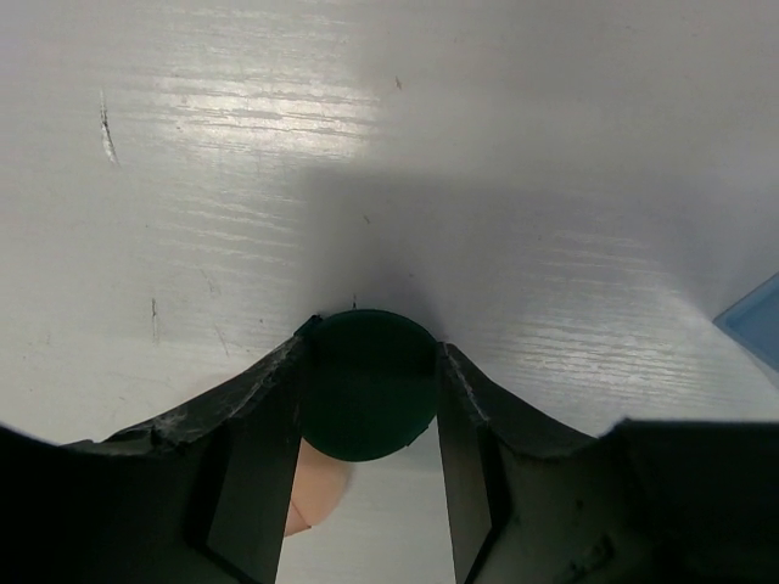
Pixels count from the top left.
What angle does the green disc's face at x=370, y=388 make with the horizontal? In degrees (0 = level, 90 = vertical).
10°
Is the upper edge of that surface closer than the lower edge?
Yes
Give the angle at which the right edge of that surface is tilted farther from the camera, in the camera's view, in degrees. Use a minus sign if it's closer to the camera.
1
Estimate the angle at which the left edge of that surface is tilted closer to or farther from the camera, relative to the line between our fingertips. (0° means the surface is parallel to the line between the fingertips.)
Closer to the camera by 3°
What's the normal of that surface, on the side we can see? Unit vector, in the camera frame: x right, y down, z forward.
(0.05, 0.24, -0.97)
